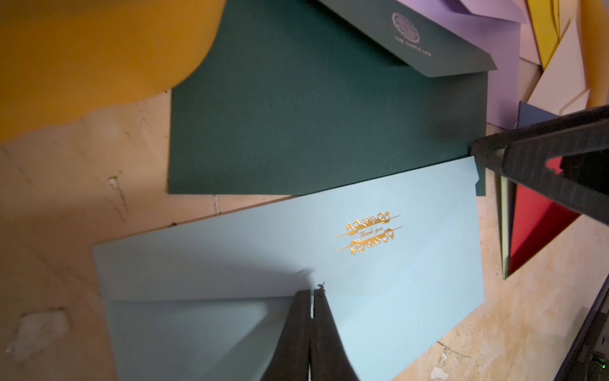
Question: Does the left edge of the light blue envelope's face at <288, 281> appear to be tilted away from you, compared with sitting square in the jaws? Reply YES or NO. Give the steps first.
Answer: Normal (right, down, forward): x=0.44, y=0.05, z=-0.90
Line between the fingertips: x=1.00, y=0.00, z=-0.01
Result: NO

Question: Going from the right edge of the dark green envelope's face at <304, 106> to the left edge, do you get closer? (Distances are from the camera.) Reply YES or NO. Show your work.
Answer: Normal (right, down, forward): x=0.44, y=0.06, z=-0.90
Result: YES

